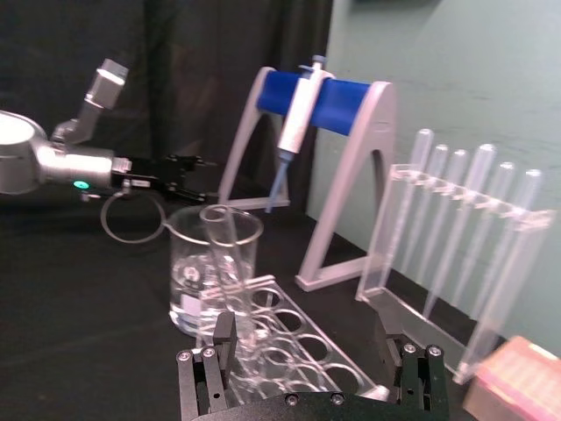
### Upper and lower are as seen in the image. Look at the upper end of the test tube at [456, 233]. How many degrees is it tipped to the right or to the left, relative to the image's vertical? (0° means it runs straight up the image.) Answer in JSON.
{"direction": "right", "degrees": 20}

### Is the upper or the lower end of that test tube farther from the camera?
The lower end.

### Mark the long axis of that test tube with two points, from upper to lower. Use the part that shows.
[488, 144] and [426, 317]

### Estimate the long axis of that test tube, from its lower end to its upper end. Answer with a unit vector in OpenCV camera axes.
x=0.11, y=-0.91, z=-0.41

